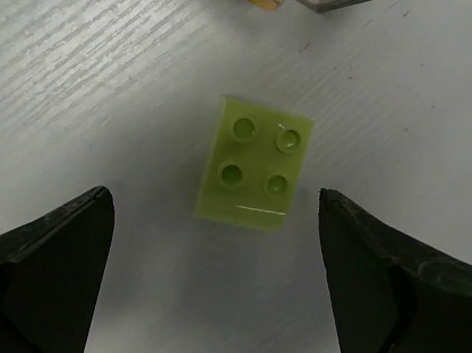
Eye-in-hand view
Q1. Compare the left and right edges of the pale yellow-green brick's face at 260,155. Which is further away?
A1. The right edge

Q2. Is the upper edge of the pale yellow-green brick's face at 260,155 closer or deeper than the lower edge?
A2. Closer

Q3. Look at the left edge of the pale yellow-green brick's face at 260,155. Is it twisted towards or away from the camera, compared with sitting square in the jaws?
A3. Towards the camera

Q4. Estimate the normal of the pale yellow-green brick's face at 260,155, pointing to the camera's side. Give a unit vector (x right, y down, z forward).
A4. (0.15, 0.29, -0.94)

